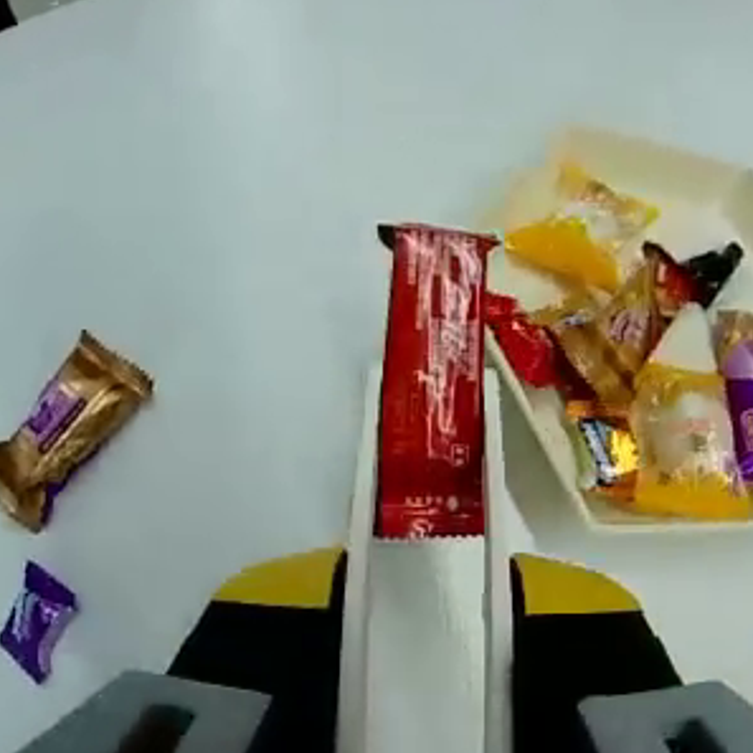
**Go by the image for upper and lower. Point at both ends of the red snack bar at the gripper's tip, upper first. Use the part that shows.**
(442, 227) and (420, 539)

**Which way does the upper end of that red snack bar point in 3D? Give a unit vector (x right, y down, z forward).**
x=0.10, y=-0.95, z=0.30

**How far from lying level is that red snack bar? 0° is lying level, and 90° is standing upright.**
8°

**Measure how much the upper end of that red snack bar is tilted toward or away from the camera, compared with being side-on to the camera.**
away by 19°

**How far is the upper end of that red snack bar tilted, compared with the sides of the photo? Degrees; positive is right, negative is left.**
4

